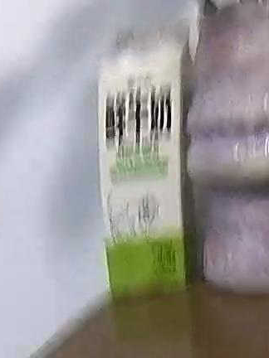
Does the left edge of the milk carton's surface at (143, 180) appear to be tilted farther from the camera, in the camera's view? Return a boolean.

True

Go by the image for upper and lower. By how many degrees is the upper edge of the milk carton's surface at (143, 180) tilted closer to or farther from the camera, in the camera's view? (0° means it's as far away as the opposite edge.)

Closer by 7 degrees.

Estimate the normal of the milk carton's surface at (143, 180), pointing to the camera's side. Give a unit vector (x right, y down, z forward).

(-0.26, 0.12, -0.96)

